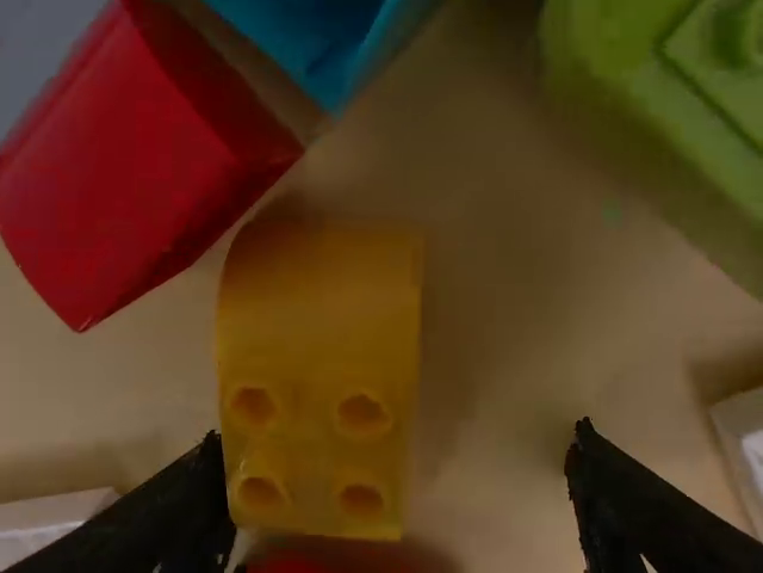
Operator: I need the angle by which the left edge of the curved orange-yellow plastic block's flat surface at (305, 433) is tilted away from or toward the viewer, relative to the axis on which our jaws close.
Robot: 3 degrees away from the viewer
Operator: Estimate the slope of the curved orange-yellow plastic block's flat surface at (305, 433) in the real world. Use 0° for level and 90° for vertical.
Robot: 2 degrees
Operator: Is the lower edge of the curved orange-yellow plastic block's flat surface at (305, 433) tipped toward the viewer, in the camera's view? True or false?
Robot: False
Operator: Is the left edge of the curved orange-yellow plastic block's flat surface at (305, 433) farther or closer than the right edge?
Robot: Farther
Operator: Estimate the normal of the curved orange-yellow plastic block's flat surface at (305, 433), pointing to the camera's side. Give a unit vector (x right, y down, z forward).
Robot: [-0.07, 0.27, -0.96]
